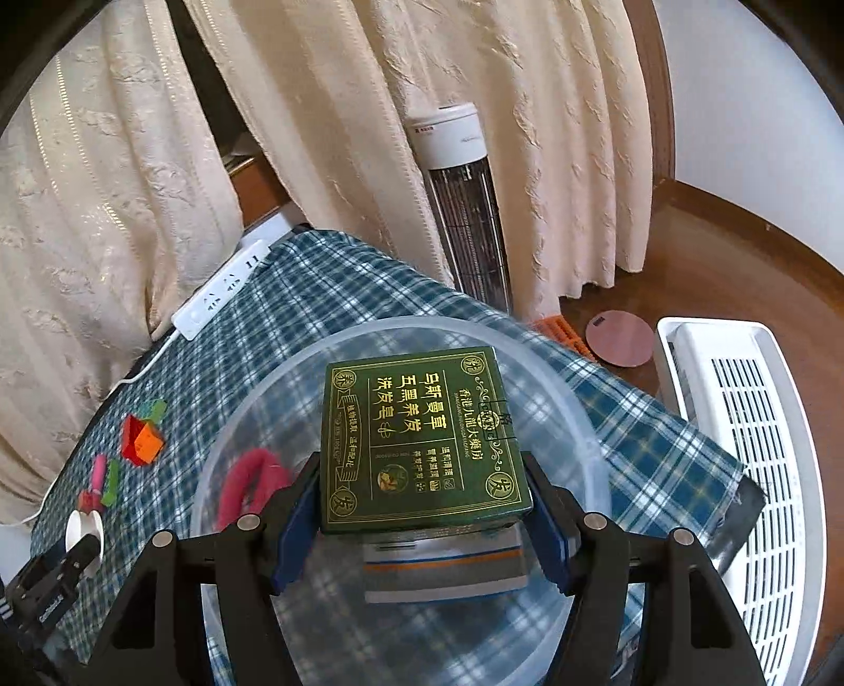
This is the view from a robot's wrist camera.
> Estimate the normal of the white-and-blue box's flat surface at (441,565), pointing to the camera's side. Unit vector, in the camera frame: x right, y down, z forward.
x=-0.09, y=-0.69, z=-0.71
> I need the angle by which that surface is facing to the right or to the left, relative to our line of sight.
left by 2°
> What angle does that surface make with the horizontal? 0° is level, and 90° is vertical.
12°
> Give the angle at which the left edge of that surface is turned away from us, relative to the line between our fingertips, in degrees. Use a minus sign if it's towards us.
5
